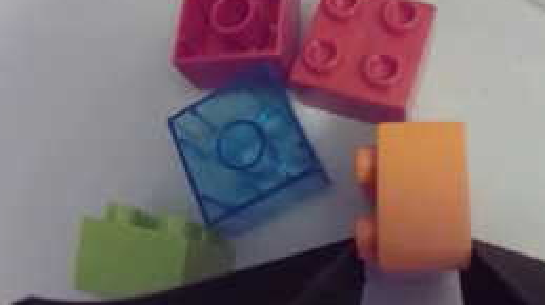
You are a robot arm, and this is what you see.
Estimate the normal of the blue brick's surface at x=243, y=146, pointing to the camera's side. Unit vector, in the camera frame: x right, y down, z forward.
x=-0.19, y=-0.22, z=-0.96
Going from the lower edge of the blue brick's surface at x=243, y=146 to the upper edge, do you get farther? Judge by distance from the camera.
yes
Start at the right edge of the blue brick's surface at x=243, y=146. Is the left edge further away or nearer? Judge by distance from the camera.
further away
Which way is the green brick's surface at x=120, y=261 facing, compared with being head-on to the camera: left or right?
left
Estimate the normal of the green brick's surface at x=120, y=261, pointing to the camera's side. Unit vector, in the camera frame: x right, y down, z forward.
x=-0.25, y=-0.25, z=-0.94
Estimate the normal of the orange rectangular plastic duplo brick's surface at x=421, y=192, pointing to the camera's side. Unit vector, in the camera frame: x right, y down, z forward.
x=-0.25, y=-0.22, z=-0.94
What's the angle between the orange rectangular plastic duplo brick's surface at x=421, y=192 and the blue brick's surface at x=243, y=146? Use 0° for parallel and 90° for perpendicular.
4°
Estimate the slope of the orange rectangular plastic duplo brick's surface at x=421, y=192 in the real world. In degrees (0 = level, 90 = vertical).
2°
